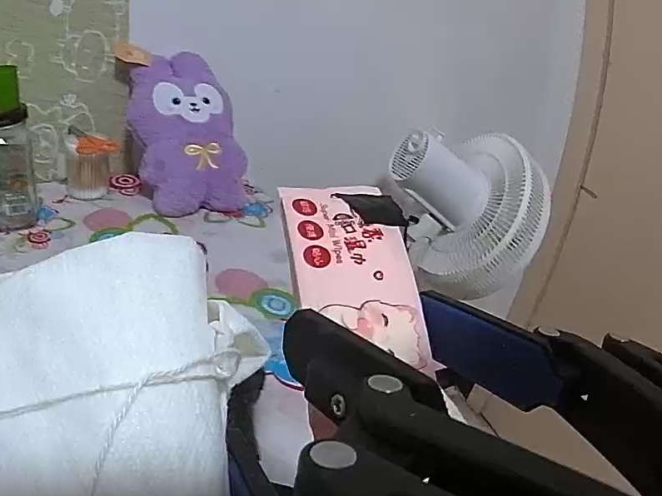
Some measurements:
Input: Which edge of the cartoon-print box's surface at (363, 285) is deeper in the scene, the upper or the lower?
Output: Upper
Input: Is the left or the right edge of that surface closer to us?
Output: Left
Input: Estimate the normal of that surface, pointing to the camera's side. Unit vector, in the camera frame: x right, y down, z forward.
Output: (0.23, -0.61, -0.76)
